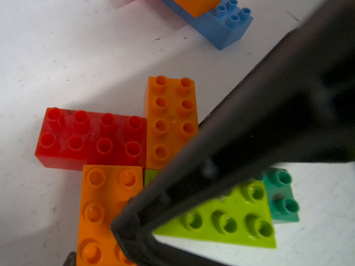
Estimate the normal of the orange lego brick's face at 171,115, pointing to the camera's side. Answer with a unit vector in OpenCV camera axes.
x=0.32, y=-0.49, z=-0.81
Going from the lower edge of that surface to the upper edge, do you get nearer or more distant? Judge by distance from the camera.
more distant
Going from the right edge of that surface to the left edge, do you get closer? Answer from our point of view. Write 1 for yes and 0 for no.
1
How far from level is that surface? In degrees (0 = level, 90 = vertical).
1°
